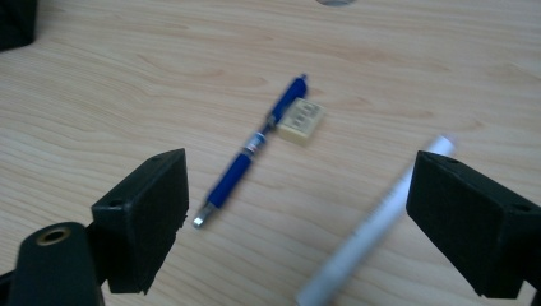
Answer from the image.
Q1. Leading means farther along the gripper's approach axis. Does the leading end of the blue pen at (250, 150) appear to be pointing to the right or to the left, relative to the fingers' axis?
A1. Right.

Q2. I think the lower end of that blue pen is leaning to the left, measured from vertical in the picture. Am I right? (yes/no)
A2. Yes.

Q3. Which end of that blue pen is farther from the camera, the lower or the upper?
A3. Upper.

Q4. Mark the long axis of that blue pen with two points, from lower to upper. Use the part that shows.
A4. (195, 227) and (304, 74)

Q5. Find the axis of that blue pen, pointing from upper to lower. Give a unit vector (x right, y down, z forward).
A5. [-0.48, 0.73, -0.48]

